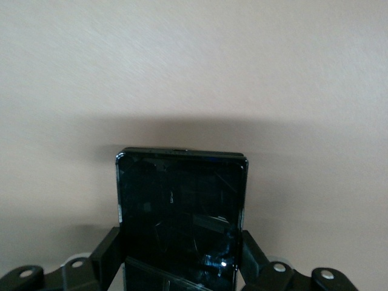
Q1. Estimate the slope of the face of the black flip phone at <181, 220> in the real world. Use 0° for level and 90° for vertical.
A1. 13°

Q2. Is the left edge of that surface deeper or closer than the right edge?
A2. Deeper

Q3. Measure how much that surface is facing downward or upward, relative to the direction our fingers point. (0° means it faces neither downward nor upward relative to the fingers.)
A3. Down by 6°

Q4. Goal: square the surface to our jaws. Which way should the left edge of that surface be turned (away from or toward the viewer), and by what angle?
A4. Turn it toward the viewer by 7°

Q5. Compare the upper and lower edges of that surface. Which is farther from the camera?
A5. Lower

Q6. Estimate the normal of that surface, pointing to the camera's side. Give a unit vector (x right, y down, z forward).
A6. (-0.14, 0.18, -0.98)

